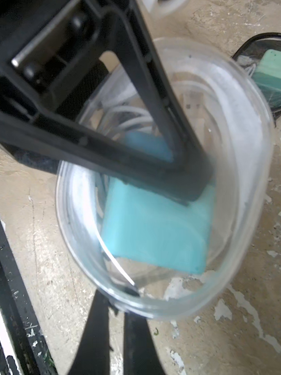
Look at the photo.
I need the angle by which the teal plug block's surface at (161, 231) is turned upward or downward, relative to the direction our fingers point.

Upward by 37°

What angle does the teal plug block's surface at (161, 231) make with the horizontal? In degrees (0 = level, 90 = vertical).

17°

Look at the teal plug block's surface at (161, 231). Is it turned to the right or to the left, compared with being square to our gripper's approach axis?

To the right

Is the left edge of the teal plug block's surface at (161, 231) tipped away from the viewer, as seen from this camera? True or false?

False

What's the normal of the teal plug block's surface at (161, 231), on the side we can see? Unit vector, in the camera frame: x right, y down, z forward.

x=0.23, y=-0.11, z=-0.97

